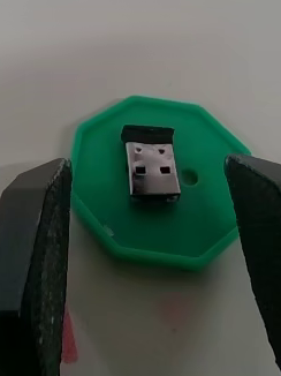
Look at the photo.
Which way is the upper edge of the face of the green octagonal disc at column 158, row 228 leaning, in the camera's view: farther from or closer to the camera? farther from the camera
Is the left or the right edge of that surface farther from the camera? the right edge
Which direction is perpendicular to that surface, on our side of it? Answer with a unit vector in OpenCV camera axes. [0.14, -0.52, -0.85]
